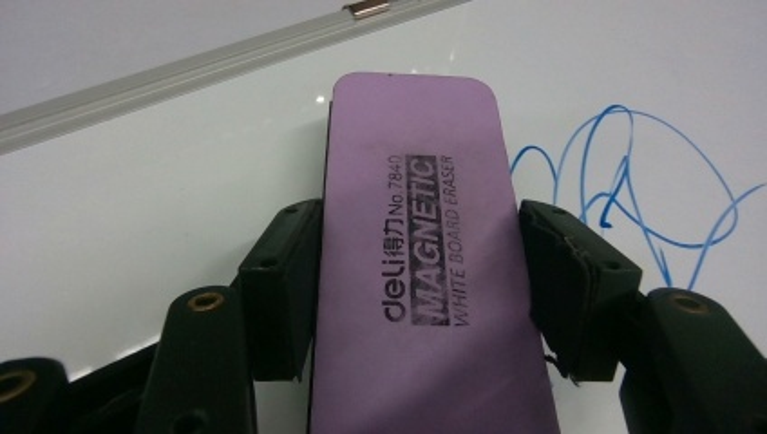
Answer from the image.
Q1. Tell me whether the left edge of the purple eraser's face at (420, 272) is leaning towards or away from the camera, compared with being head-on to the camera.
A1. Towards

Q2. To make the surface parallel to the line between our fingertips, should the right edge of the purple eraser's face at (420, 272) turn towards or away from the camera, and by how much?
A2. Turn it 4° towards the camera

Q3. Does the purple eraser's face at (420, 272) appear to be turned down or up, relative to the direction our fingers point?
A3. Up

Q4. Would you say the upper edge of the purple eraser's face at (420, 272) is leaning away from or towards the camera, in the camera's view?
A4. Away

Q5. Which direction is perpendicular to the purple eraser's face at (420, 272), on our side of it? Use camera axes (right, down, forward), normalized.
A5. x=0.08, y=-0.44, z=-0.89

